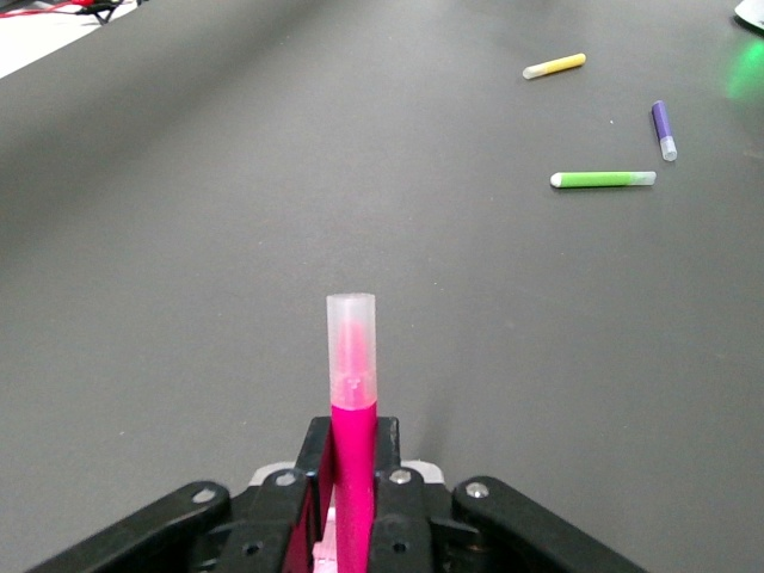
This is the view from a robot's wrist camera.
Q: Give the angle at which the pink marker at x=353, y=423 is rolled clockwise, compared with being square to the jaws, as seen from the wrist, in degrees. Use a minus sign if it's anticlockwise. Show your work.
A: Ends: upper x=351, y=294; lower x=355, y=572
Axis, lower to upper (right, down, forward): x=-0.01, y=-1.00, z=0.01
Fingers: x=0.01, y=-0.08, z=1.00
Result: 0
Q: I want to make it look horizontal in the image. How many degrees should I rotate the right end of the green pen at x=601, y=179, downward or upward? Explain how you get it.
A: Ends: right x=655, y=178; left x=551, y=180
Result: Turn it 1 degree downward
